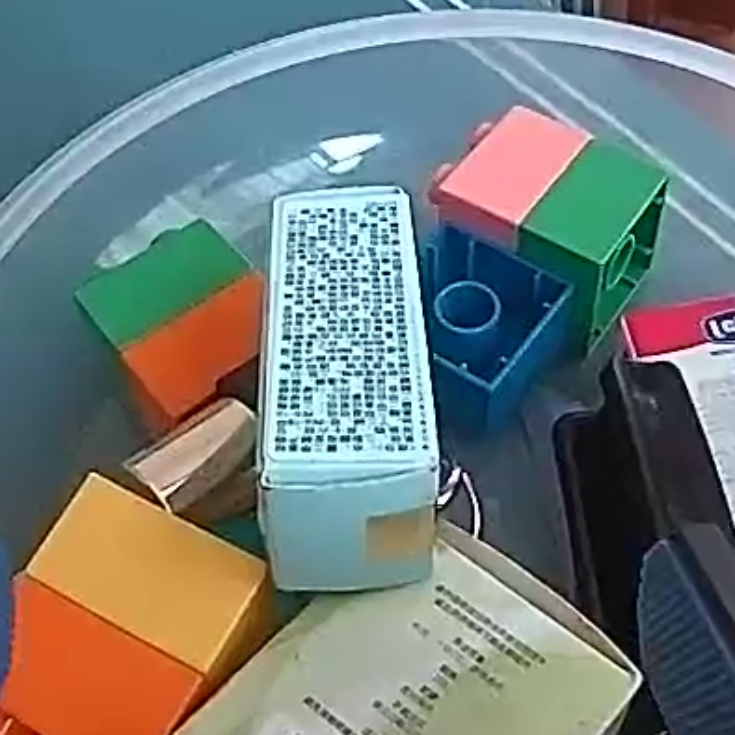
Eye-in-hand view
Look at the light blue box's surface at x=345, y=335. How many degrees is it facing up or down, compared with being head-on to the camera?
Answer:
Up by 48 degrees.
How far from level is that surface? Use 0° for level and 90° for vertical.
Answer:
7 degrees.
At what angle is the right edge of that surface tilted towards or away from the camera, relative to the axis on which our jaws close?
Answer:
Towards by 2 degrees.
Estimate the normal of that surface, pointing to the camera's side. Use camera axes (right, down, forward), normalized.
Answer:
x=0.00, y=-0.72, z=-0.69
